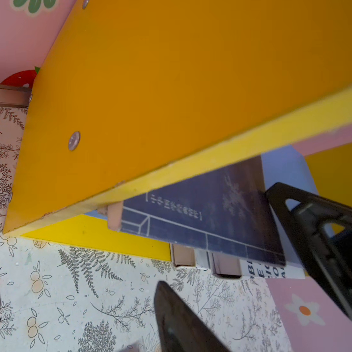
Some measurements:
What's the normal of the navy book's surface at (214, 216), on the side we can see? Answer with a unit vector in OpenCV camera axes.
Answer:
[0.83, -0.21, -0.52]
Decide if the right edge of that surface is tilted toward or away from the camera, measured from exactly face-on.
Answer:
away
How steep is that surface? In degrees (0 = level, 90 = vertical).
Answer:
5°
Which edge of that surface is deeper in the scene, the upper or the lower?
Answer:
upper
